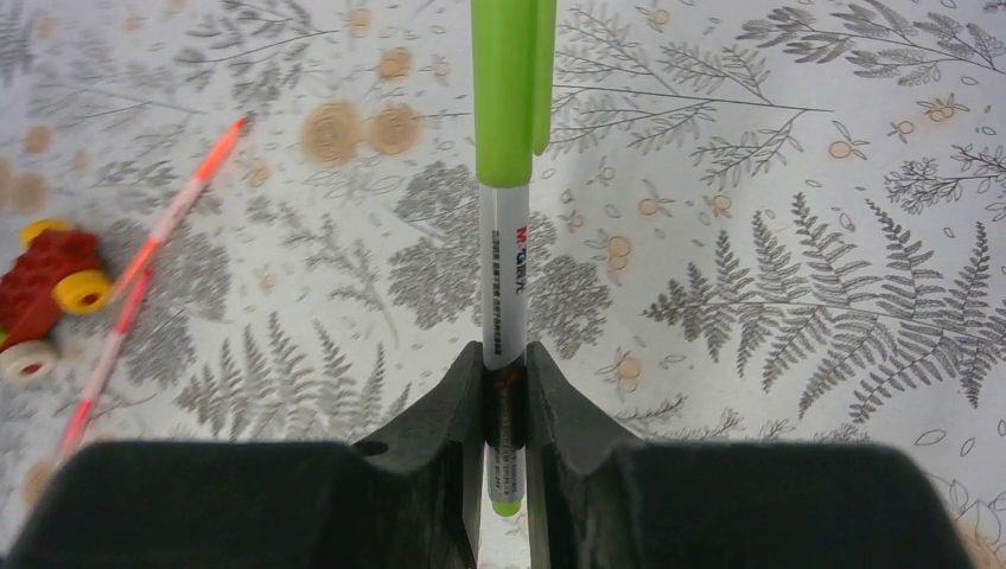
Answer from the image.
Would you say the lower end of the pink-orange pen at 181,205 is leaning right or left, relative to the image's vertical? left
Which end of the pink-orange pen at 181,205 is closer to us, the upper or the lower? upper
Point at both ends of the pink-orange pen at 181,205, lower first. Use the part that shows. 112,298 and 245,119
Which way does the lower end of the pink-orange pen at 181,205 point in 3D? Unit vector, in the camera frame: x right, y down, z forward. x=-0.64, y=0.77, z=0.08
